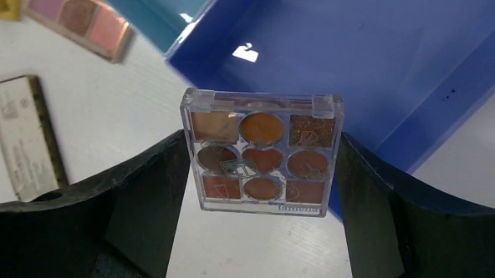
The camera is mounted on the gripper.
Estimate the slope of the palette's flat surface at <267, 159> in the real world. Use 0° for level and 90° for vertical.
27°
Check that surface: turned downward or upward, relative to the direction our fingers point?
Upward
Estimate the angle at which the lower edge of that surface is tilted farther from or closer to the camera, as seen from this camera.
Farther from the camera by 43°
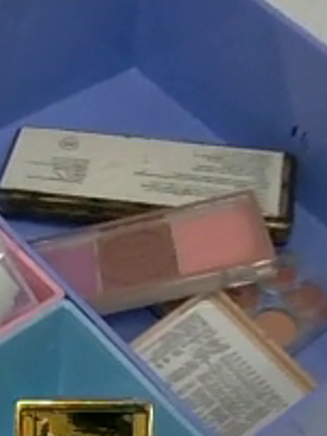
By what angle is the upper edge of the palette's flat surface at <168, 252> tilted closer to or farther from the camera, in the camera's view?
Farther from the camera by 46°
